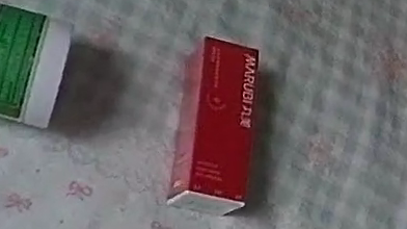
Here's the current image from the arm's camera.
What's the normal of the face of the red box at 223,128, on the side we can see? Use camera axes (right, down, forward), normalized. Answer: (0.30, -0.30, -0.90)
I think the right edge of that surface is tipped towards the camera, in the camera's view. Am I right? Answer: no
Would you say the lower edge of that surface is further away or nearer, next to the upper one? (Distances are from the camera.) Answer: nearer
